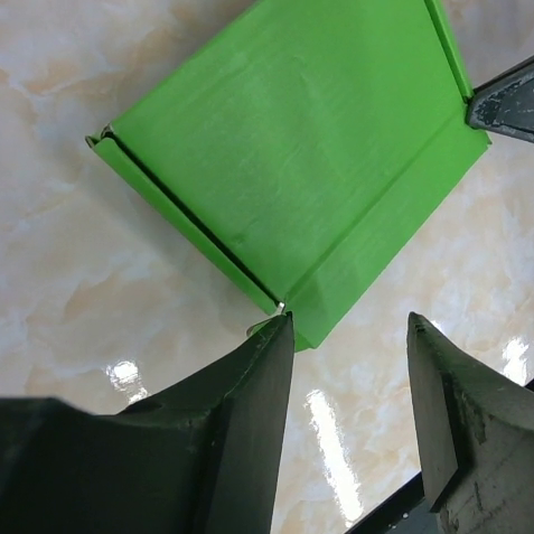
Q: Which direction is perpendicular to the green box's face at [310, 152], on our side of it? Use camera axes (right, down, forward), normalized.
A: x=0.42, y=0.25, z=-0.87
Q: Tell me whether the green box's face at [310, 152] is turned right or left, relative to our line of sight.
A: Right.
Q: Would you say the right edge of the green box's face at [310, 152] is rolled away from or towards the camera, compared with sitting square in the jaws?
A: Away.
